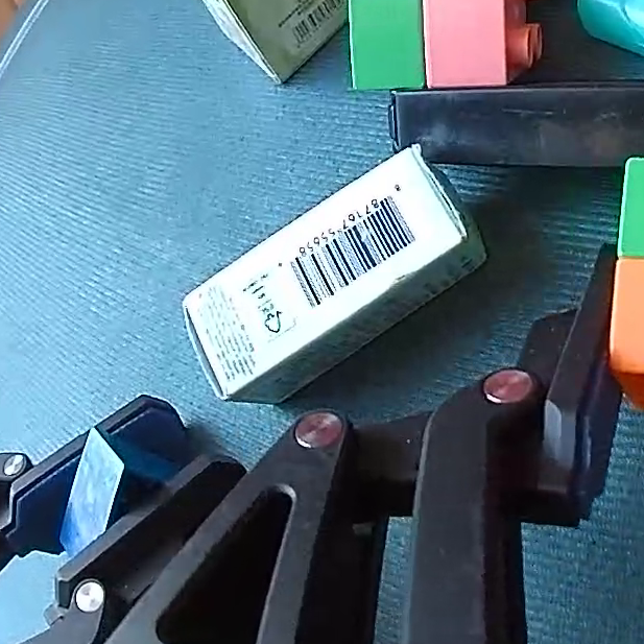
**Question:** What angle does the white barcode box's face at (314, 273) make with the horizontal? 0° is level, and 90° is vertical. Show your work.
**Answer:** Normal (right, down, forward): x=-0.44, y=-0.16, z=-0.88
Up: x=-0.51, y=-0.36, z=-0.78
Result: 14°.

